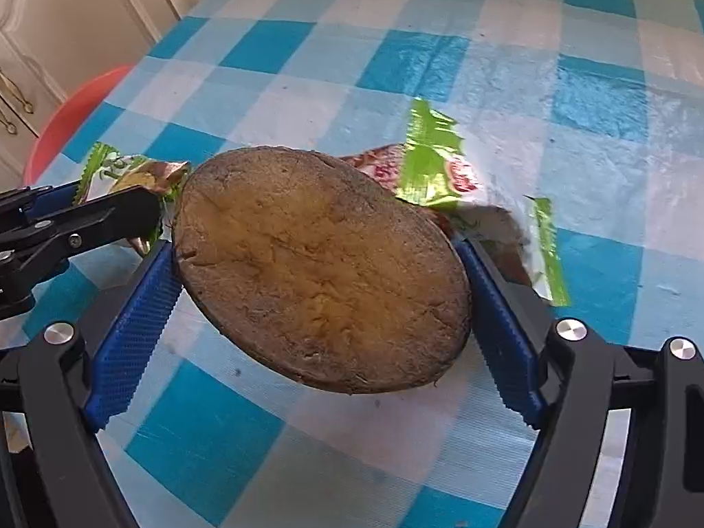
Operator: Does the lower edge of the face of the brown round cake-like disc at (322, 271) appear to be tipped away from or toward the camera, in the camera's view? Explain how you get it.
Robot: Normal (right, down, forward): (0.03, -0.28, -0.96)
Result: toward the camera
